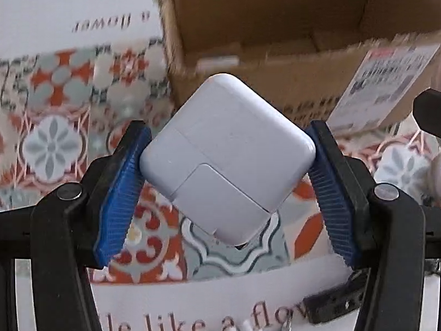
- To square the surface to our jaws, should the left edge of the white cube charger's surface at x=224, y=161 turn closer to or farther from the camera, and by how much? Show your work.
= Normal (right, down, forward): (-0.01, 0.04, -1.00)
Line between the fingertips: (1.00, 0.00, 0.00)
Result: turn it closer to the camera by 1 degree
